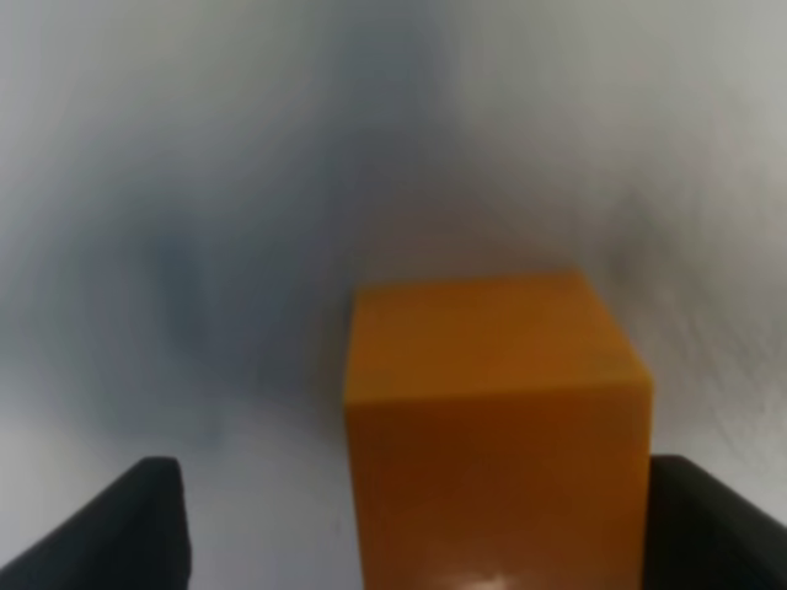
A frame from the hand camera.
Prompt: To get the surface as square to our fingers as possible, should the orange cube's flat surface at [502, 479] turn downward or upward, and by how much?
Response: turn it downward by 4 deg

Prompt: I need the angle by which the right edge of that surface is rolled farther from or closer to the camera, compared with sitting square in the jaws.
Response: 0 deg

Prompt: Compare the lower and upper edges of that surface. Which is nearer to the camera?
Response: the upper edge

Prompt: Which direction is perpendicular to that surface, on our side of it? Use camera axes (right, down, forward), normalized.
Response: x=0.00, y=0.33, z=-0.94

